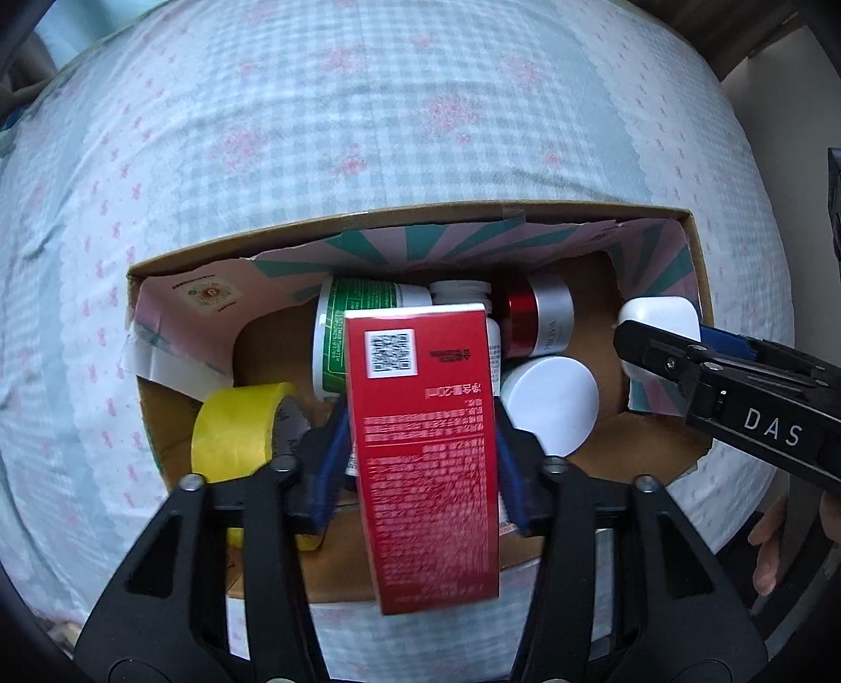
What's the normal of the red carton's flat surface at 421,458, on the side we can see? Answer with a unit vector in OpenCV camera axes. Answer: (0.07, -0.08, -0.99)
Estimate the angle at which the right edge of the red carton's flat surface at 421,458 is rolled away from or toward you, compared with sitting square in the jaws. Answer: 3 deg away.
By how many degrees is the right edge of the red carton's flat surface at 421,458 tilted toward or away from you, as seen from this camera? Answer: 4 deg away.
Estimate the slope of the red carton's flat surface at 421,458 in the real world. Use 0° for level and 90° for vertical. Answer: 8 deg.
